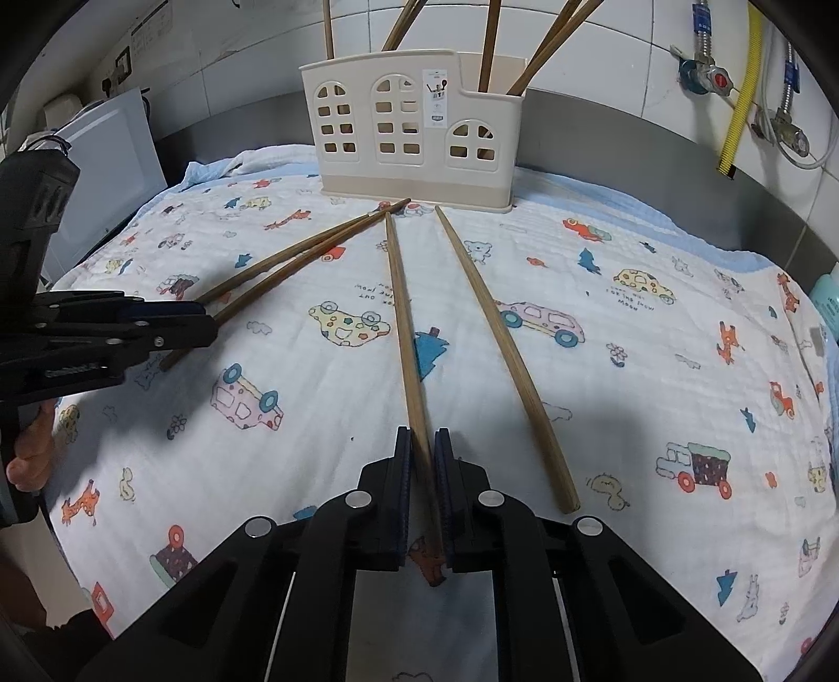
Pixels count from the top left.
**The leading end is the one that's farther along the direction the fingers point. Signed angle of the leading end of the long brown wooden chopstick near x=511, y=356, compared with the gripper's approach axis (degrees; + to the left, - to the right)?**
13

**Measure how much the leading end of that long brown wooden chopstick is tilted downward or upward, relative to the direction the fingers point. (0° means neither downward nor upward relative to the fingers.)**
37 deg up

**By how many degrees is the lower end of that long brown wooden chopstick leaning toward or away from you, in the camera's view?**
43 deg toward

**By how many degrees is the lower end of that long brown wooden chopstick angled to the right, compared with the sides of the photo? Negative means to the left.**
24

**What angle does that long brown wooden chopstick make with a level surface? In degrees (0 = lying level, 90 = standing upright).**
0 deg

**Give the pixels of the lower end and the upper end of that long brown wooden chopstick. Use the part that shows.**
x=572, y=512 and x=436, y=206

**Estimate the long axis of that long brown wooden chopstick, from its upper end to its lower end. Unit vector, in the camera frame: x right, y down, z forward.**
x=0.19, y=0.74, z=-0.64

